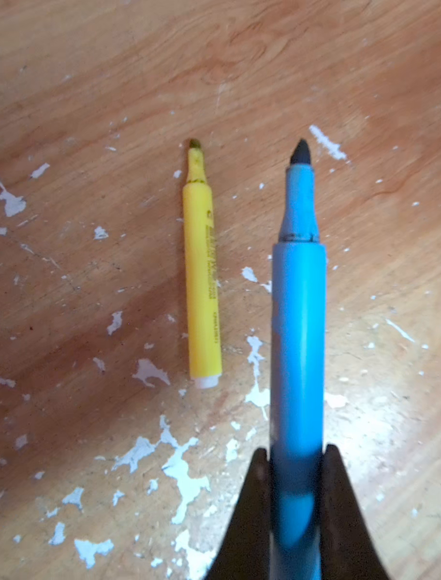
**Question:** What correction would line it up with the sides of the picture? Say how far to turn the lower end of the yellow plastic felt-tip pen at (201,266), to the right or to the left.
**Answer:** turn it to the left by 2°

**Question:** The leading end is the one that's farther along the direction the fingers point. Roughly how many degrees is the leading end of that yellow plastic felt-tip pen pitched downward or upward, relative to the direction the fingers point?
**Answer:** upward by 56°

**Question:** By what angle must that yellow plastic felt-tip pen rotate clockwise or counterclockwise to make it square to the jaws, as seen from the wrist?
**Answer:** turn it clockwise by 5°

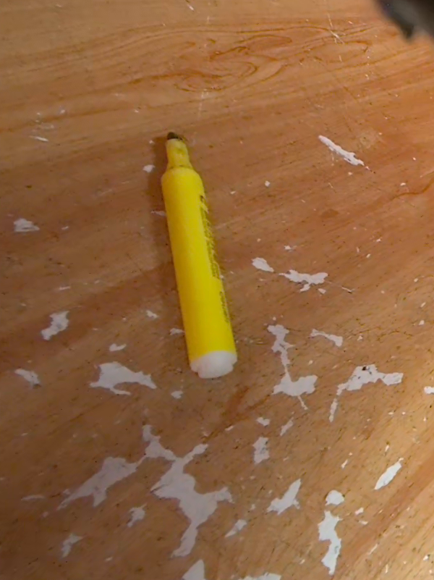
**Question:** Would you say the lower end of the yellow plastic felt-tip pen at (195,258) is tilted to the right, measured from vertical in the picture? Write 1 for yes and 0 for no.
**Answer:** 1

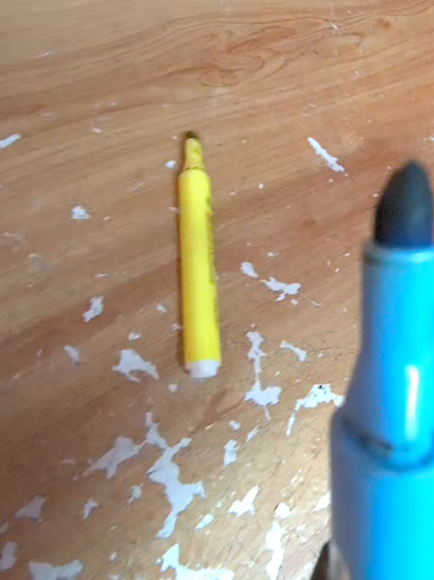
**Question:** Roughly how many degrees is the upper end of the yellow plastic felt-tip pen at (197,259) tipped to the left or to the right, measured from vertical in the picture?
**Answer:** to the left by 3°

